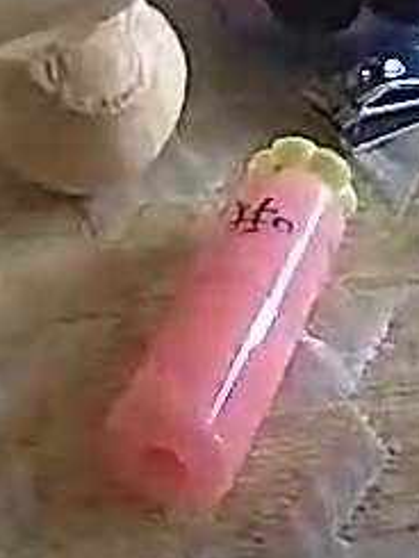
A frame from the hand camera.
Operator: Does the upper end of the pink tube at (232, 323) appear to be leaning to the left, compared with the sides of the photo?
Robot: no
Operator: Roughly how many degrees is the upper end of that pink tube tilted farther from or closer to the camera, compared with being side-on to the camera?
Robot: 43° farther from the camera
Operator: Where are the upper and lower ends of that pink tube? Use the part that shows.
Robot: (313, 140) and (150, 506)
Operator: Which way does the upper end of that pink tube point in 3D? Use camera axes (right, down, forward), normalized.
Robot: (0.31, -0.65, 0.69)
